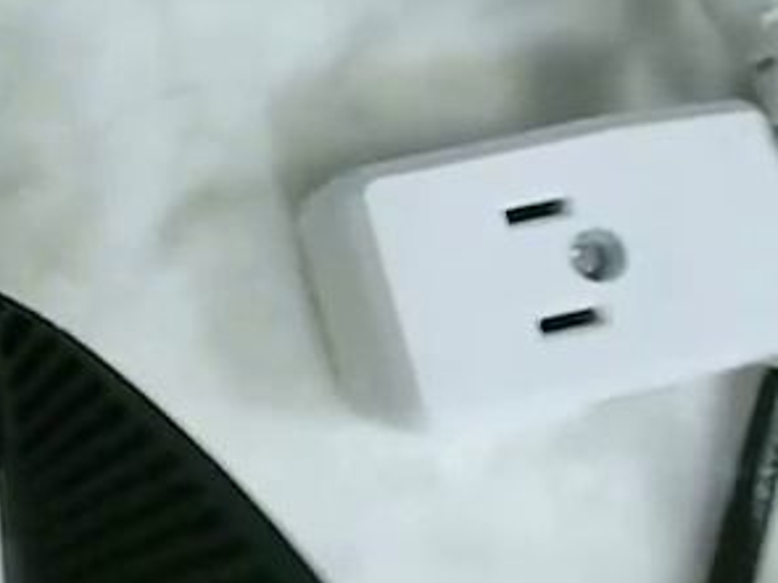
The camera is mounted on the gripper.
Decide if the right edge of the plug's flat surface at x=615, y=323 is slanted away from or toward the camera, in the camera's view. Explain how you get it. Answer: Normal (right, down, forward): (0.28, -0.02, -0.96)
Result: Away
